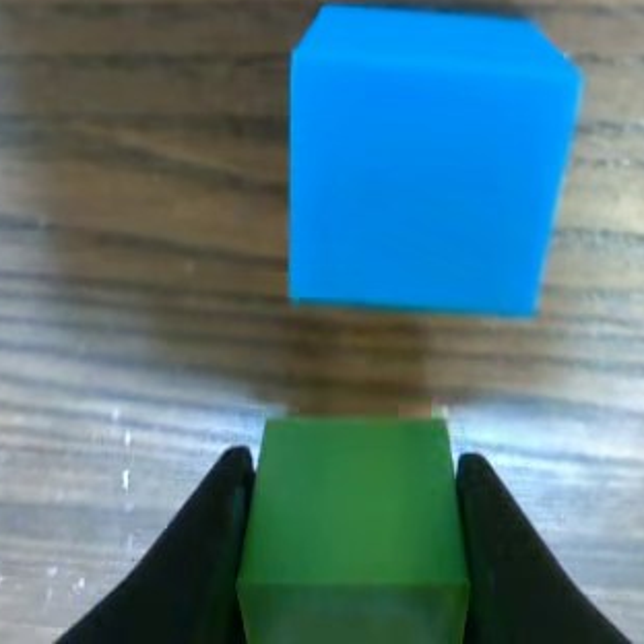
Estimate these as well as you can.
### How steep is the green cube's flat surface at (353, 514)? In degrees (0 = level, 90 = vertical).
82 degrees

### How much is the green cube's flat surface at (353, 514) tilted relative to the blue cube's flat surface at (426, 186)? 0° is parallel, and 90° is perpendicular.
78 degrees

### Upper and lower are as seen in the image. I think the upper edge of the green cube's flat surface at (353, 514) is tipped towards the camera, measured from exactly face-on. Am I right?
no

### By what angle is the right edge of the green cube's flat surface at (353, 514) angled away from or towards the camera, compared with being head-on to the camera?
1 degree towards

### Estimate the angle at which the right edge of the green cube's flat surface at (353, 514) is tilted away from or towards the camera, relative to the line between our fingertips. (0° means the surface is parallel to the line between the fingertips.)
1 degree towards

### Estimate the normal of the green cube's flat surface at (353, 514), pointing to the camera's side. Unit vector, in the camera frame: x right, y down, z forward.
(-0.04, -0.76, -0.65)

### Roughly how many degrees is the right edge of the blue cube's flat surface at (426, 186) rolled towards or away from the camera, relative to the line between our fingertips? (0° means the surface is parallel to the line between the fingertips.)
4 degrees towards

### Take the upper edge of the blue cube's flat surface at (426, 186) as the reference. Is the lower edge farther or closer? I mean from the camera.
farther

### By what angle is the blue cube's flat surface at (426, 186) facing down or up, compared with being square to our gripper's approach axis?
3 degrees up

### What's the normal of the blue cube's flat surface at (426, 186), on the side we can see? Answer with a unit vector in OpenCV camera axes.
(-0.14, 0.48, -0.87)

